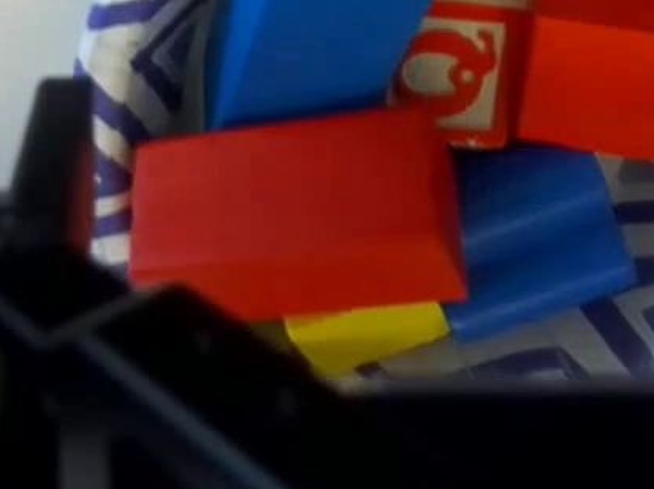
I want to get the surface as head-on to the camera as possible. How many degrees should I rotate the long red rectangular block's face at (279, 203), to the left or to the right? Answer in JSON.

{"turn": "right", "degrees": 7}

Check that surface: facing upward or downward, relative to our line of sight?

Up.

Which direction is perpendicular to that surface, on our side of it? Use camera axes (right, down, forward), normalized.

x=-0.07, y=-0.28, z=-0.96

